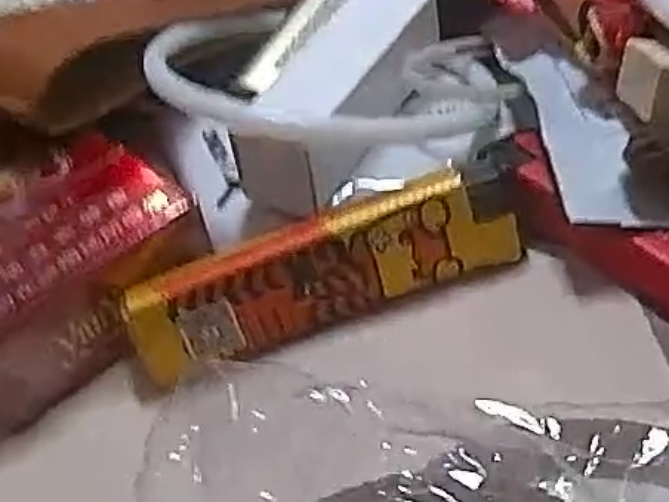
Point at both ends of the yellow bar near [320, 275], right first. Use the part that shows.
[513, 210] and [129, 346]
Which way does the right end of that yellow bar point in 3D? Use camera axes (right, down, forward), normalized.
x=0.95, y=-0.32, z=0.04
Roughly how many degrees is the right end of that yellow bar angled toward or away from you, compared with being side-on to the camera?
1 degree away
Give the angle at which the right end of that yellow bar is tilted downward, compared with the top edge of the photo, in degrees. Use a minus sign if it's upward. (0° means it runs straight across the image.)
-19
